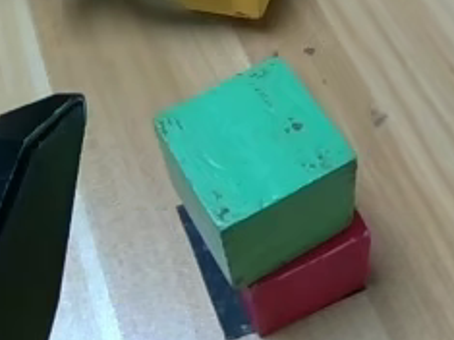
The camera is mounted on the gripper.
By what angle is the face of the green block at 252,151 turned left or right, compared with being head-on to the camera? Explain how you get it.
Normal (right, down, forward): x=-0.14, y=-0.53, z=-0.84
Result: left by 8°
